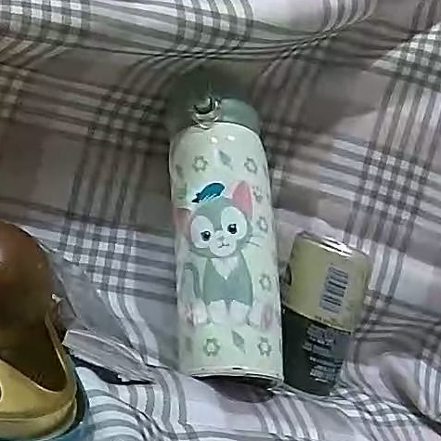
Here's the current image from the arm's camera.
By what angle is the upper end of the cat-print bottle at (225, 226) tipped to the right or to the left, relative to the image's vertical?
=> Left by 3°
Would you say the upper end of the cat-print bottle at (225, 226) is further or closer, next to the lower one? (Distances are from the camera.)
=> Further
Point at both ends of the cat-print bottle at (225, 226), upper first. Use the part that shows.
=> (208, 71) and (227, 383)
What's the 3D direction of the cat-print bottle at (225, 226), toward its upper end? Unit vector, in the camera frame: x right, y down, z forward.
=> [-0.03, -0.93, 0.37]
